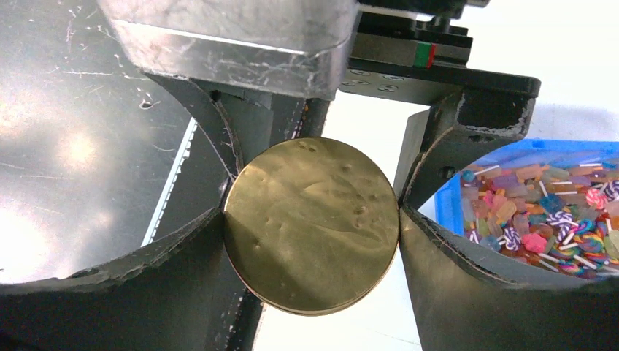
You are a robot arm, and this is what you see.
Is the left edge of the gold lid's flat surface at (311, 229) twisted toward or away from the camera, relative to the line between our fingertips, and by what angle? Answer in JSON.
{"direction": "away", "degrees": 3}
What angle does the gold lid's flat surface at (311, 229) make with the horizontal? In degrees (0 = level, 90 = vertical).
14°
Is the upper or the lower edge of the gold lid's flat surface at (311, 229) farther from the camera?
The upper edge
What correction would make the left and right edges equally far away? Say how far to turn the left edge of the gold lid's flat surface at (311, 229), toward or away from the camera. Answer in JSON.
{"turn": "toward", "degrees": 4}
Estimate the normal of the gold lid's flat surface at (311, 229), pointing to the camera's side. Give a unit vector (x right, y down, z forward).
x=-0.08, y=-0.33, z=-0.94
